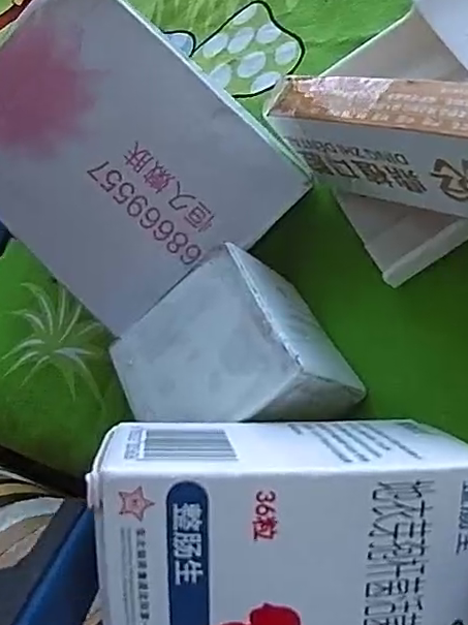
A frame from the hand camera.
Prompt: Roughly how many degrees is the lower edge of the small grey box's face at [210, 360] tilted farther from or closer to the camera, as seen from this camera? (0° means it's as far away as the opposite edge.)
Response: 15 degrees closer

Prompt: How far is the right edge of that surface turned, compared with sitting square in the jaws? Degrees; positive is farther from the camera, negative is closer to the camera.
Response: -30

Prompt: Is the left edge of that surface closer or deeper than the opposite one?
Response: deeper

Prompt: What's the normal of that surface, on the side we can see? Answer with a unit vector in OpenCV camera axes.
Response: x=-0.57, y=-0.27, z=-0.77

